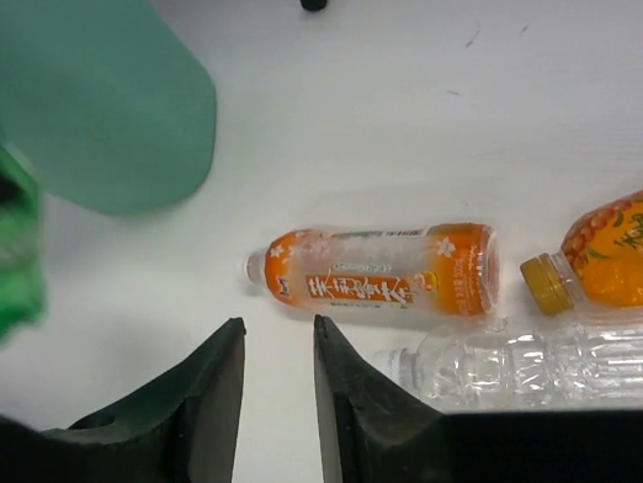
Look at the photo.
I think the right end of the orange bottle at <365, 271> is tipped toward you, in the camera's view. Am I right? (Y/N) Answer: Y
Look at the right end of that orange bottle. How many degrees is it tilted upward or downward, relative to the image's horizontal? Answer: 1 deg upward
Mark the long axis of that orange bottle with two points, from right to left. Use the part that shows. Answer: <498, 269> and <240, 272>
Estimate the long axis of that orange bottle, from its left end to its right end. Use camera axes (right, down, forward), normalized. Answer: x=0.87, y=-0.04, z=-0.50
